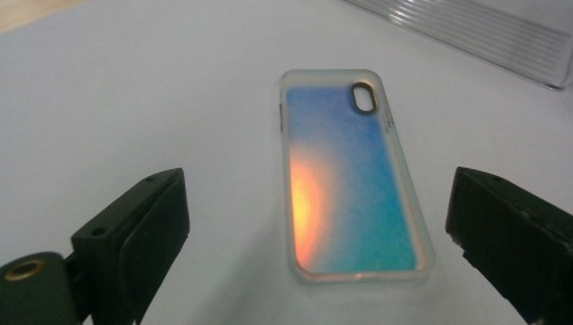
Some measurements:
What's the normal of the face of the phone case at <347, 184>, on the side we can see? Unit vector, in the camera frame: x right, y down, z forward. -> [0.07, -0.55, -0.83]
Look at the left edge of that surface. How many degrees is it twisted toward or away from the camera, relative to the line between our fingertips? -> toward the camera by 4°
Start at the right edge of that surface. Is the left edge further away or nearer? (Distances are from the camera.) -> nearer
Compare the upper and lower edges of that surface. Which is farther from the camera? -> the upper edge
